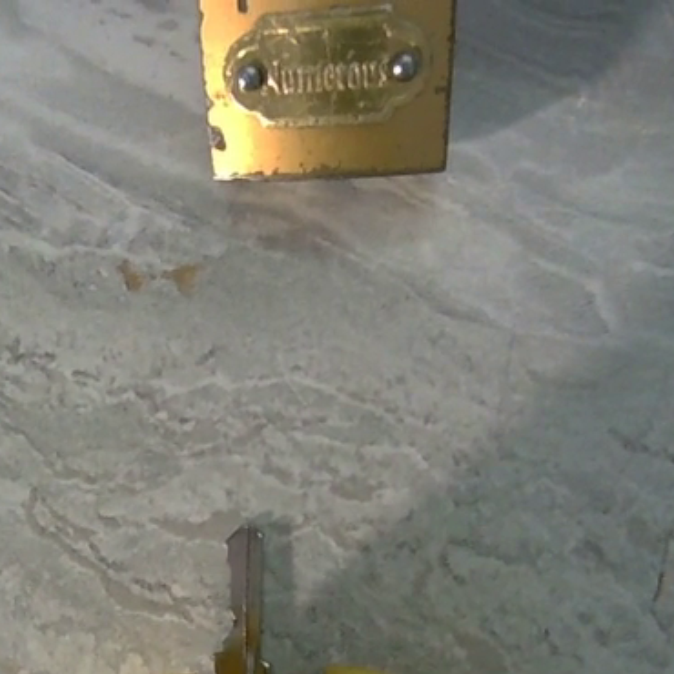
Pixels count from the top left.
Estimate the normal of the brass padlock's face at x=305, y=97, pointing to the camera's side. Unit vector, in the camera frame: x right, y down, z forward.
[-0.07, 0.30, -0.95]
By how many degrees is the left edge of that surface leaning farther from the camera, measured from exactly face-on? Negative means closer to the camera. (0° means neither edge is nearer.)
6
